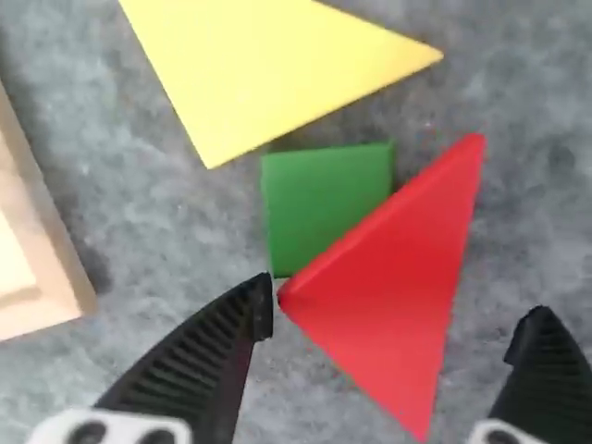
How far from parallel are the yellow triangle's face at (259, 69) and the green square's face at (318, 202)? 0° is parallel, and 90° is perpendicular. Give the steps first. Normal (right, down, forward): x=-0.06, y=0.22, z=-0.97
Other normal: x=-0.04, y=0.23, z=-0.97
Result: 1 degree
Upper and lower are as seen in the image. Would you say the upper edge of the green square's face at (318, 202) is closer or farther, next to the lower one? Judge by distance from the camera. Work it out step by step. Normal (right, down, forward): x=-0.04, y=0.23, z=-0.97
Result: closer
